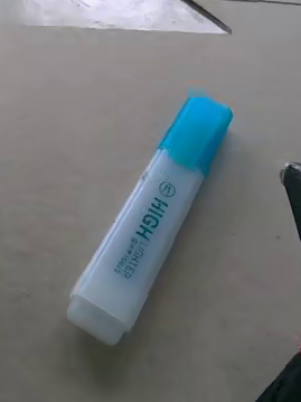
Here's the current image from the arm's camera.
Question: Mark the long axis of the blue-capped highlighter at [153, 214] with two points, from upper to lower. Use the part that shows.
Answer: [215, 100] and [89, 332]

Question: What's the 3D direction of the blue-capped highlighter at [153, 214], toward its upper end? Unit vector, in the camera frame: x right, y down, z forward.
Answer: x=0.43, y=-0.76, z=0.49

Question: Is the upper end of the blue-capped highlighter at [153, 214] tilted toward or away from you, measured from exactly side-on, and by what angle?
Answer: 30 degrees away

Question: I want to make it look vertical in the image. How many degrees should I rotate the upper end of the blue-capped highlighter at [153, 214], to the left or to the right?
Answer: turn it 28 degrees left

